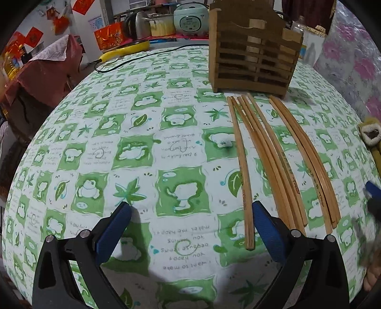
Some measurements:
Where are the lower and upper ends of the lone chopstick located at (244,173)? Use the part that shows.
(249,250) and (228,96)

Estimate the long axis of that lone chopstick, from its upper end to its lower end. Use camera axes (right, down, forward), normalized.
(-0.06, 0.82, -0.58)

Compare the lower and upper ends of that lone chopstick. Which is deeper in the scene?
the upper end

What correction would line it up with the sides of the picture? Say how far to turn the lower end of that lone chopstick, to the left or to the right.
turn it to the left by 8 deg

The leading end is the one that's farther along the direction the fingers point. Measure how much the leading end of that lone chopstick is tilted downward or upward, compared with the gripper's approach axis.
upward by 42 deg

